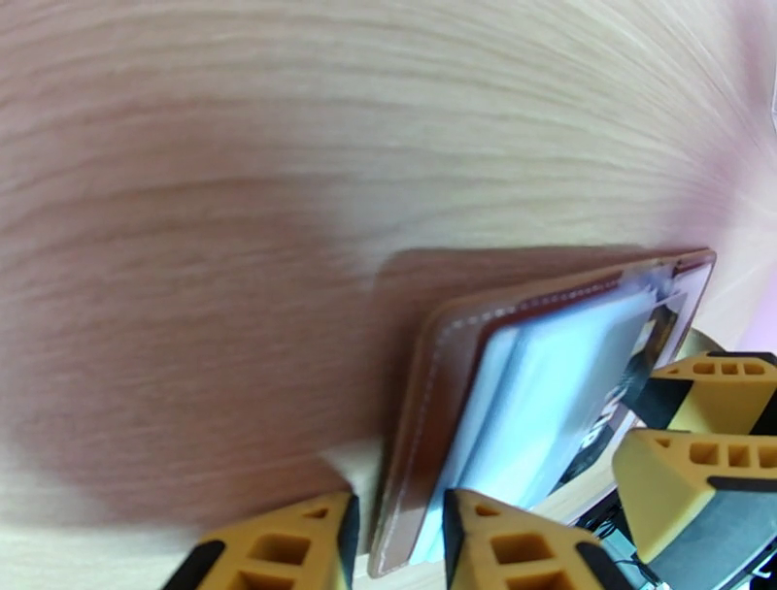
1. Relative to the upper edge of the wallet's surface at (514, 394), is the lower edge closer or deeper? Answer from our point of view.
Deeper
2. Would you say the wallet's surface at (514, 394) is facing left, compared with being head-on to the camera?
No
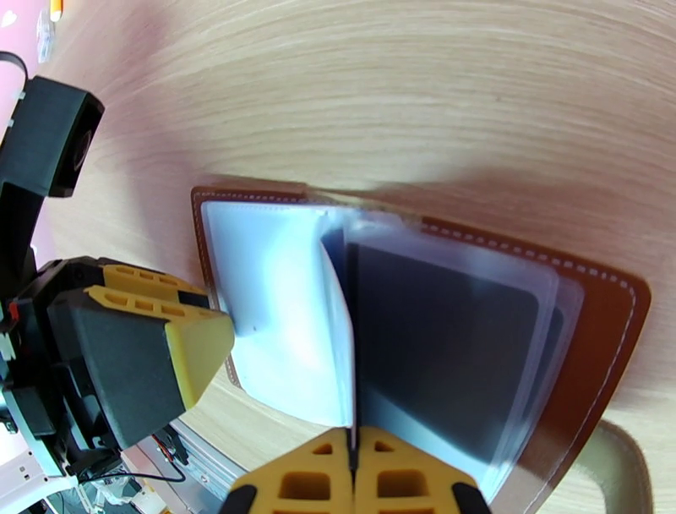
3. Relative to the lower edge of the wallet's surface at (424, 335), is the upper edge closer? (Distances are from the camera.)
Yes
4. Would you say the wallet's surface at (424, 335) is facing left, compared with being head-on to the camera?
Yes
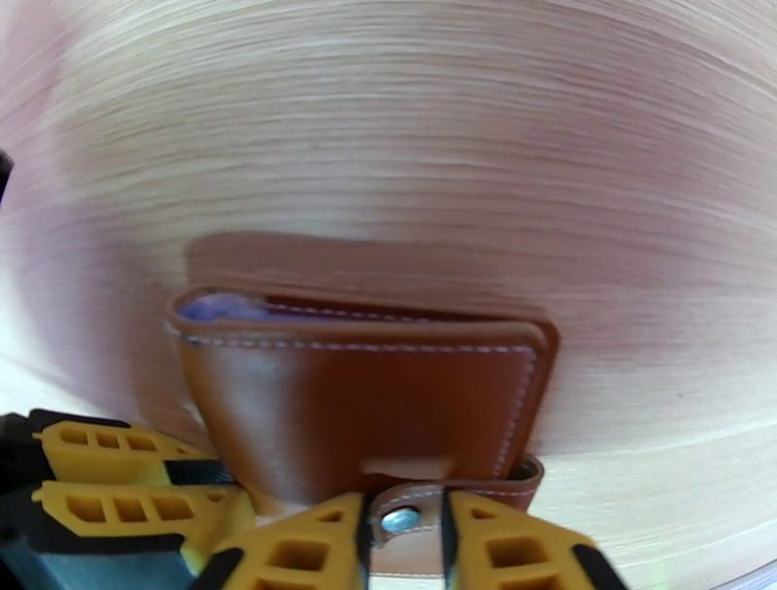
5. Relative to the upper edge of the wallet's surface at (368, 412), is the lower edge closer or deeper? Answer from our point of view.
Deeper
